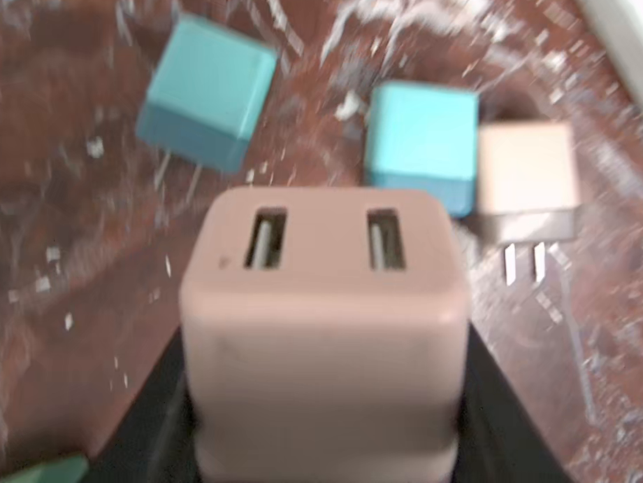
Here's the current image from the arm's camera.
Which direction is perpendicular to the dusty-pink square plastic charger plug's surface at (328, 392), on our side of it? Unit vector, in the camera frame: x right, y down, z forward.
(-0.05, 0.60, -0.80)

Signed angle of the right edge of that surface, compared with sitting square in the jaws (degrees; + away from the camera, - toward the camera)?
-2

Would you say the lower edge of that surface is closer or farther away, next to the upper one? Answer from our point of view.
farther away

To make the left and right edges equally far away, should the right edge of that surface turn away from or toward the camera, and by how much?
turn it 3 deg away from the camera

